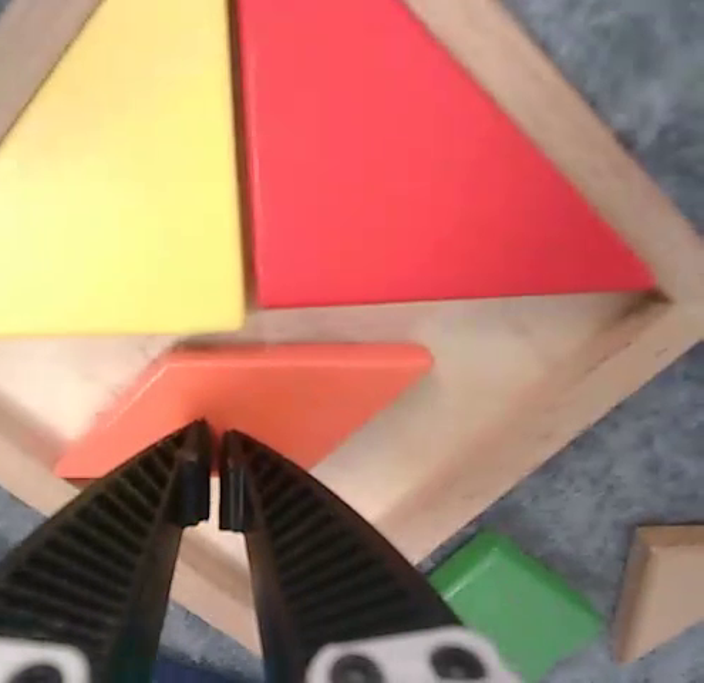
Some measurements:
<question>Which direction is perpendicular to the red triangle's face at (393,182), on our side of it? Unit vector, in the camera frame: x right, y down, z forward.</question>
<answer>[0.14, 0.35, -0.92]</answer>
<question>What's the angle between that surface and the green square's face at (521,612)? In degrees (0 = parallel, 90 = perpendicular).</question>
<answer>2°</answer>
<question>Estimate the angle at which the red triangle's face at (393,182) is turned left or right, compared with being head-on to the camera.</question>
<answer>right by 12°</answer>
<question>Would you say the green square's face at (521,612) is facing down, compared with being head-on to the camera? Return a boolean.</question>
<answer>true</answer>
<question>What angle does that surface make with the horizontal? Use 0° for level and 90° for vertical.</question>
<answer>2°</answer>
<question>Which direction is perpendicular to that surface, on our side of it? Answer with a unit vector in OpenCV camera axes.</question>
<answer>[0.12, 0.37, -0.92]</answer>
